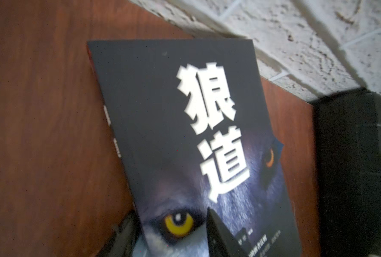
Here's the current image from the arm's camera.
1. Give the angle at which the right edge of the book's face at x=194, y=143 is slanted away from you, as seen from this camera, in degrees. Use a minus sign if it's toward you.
36
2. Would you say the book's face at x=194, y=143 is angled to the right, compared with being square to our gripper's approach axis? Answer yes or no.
Yes.
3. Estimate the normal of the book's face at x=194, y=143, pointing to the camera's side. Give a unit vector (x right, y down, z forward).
(0.57, -0.12, -0.81)
